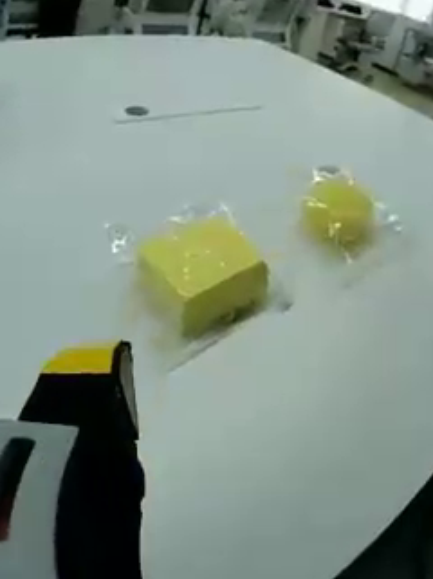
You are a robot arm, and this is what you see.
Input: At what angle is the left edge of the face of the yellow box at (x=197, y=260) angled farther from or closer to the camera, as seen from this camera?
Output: 3° closer
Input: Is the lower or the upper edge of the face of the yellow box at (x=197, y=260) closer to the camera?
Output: lower
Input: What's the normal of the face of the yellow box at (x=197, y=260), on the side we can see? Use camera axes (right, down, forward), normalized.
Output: (0.05, -0.70, -0.72)
